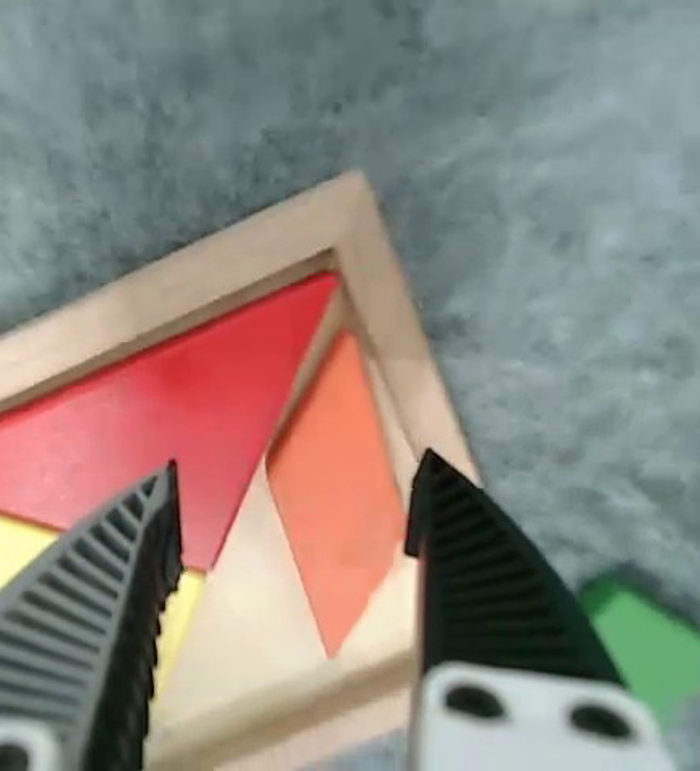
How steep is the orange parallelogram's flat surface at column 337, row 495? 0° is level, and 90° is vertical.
0°
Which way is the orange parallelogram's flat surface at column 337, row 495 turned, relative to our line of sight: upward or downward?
downward
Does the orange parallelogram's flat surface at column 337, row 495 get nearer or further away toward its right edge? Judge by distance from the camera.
further away
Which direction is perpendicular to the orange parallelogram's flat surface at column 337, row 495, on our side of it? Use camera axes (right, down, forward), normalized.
x=0.19, y=0.30, z=-0.94
